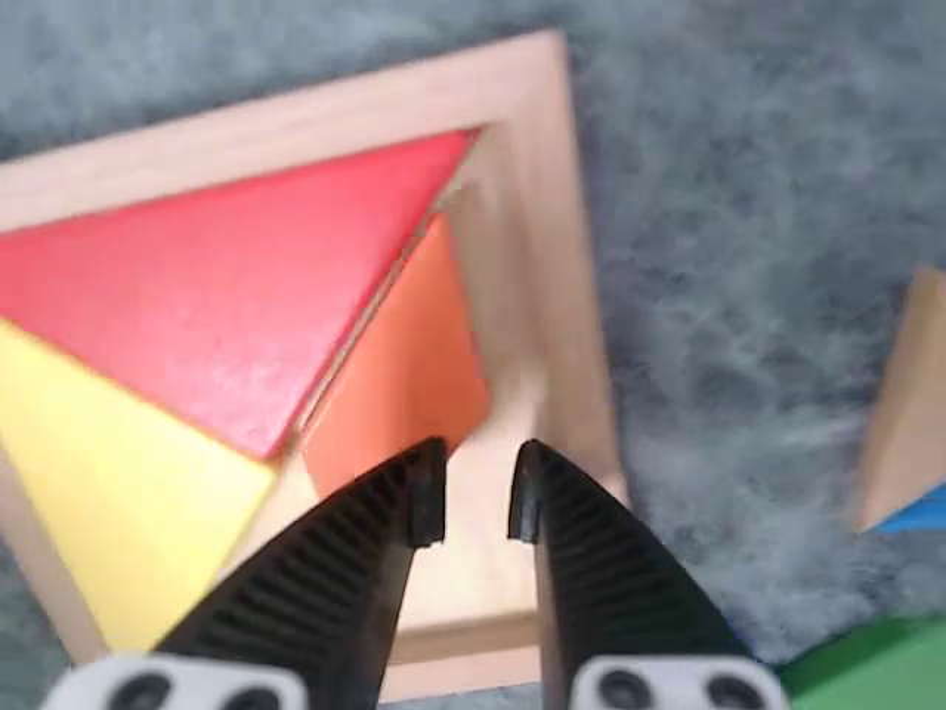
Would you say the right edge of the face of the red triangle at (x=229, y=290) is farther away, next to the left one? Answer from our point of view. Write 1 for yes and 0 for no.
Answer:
0
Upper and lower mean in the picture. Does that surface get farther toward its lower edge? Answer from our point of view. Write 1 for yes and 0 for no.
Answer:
1
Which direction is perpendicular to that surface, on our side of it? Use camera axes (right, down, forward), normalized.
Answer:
x=-0.08, y=0.36, z=-0.93
